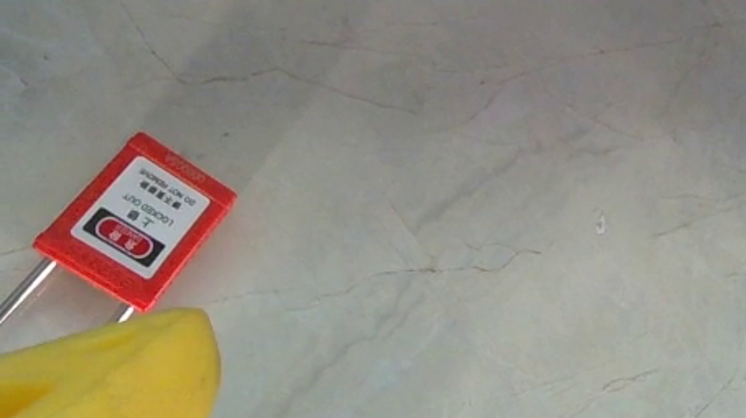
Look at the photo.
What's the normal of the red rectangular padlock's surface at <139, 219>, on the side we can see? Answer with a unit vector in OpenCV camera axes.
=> (0.29, -0.16, -0.94)
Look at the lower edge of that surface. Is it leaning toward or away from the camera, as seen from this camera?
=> toward the camera
